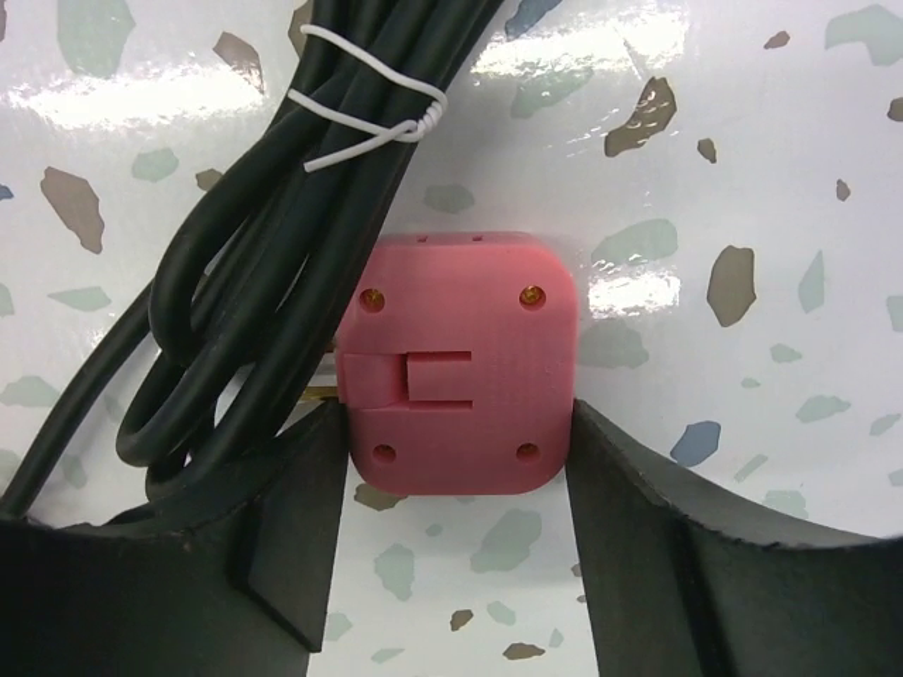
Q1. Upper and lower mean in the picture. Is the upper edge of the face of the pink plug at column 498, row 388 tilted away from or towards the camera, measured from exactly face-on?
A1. towards

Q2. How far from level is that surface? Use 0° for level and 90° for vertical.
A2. 1 degree

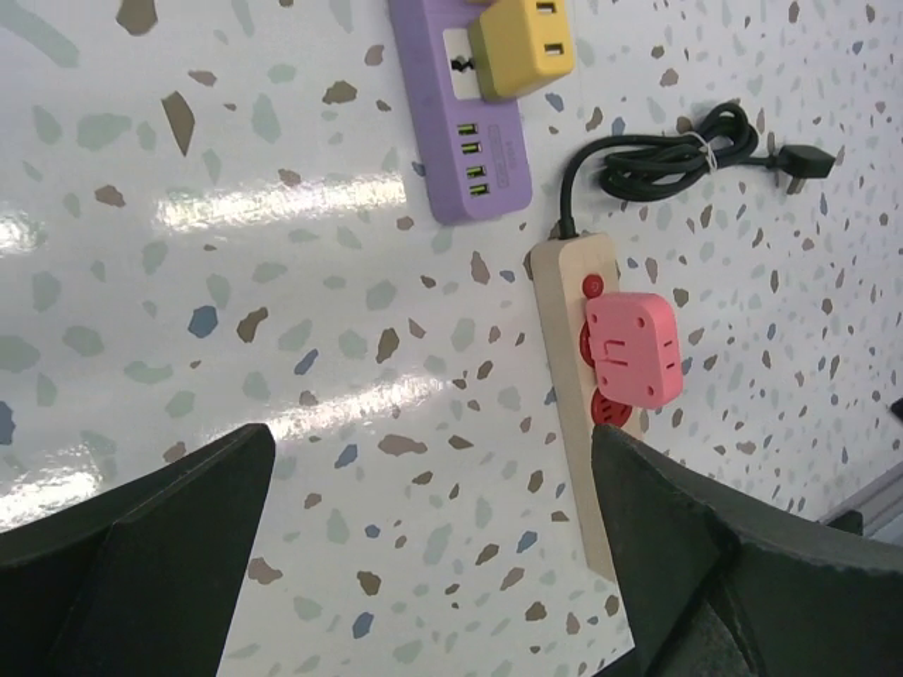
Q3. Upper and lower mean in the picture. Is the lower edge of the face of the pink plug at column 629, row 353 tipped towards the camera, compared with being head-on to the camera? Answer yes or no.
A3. no

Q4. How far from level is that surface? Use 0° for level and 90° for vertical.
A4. 88 degrees

